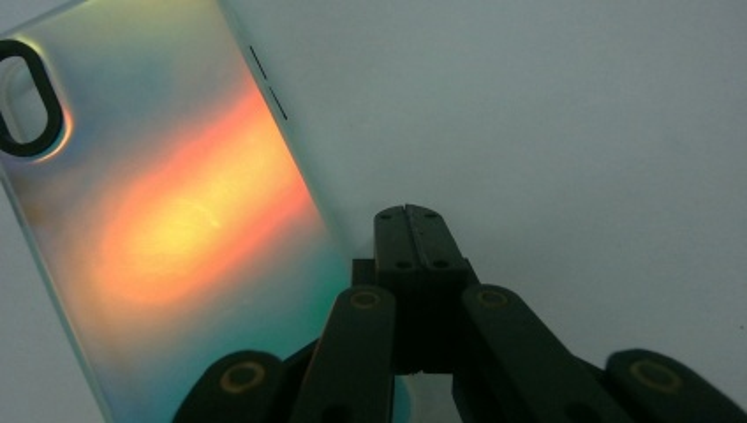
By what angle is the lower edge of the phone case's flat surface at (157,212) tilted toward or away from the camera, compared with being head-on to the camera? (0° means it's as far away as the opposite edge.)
4 deg toward
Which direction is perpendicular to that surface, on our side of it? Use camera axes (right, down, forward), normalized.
[0.05, -0.07, -1.00]
